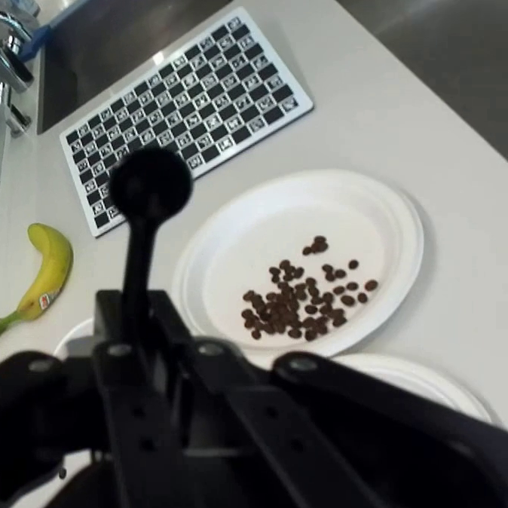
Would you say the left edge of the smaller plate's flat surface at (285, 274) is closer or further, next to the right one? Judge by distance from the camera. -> Further
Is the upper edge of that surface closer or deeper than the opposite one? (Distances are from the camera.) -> Deeper
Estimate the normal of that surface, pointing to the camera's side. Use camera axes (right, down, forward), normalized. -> (-0.38, -0.58, -0.72)
